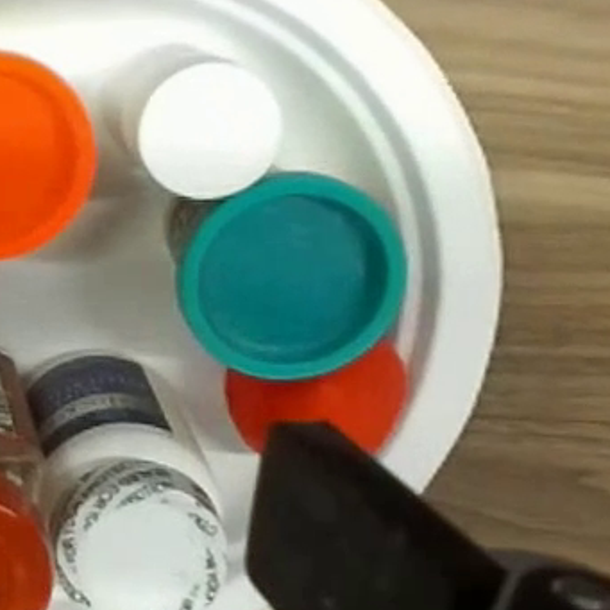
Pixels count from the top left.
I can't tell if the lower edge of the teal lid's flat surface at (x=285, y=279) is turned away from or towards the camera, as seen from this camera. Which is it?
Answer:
Away from the camera
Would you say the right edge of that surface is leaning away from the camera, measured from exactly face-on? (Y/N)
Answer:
Y
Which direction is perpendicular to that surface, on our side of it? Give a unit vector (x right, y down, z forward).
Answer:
(0.30, 0.30, -0.90)
